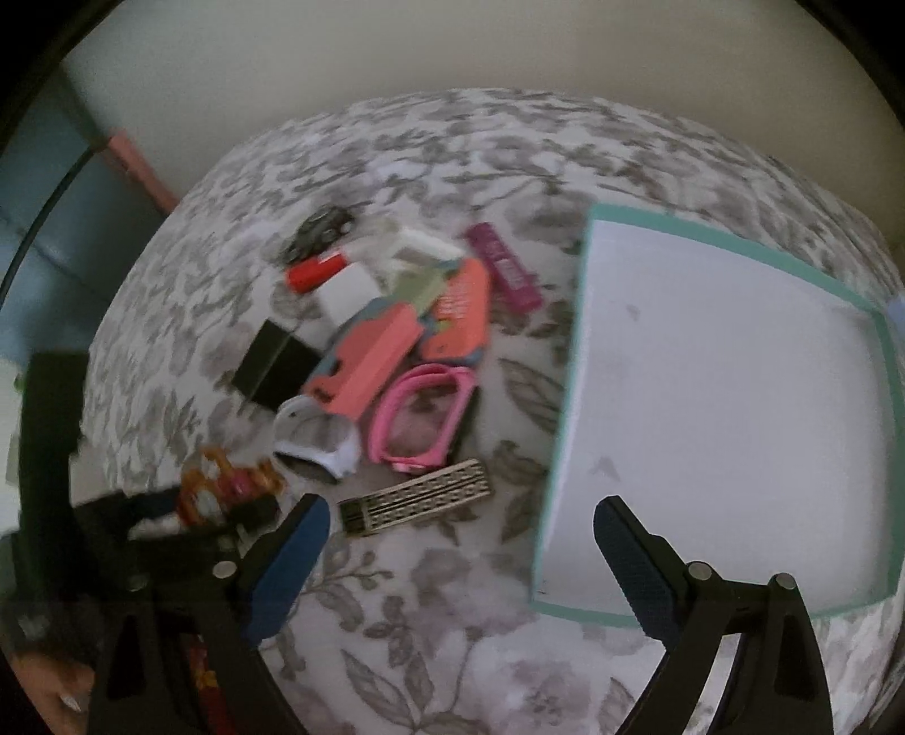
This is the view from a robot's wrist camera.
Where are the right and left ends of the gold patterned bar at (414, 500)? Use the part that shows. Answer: (487, 474) and (341, 523)
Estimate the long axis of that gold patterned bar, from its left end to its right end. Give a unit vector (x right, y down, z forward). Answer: [0.93, -0.37, -0.04]
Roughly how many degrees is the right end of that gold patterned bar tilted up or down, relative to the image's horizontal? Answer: 19° up.
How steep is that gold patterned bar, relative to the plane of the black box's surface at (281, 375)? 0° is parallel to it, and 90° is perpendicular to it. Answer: 34°.
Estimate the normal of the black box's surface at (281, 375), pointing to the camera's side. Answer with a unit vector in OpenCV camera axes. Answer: [0.77, 0.45, -0.45]
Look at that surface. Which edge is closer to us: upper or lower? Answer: Upper.
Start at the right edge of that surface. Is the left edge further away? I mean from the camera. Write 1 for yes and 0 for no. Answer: 0
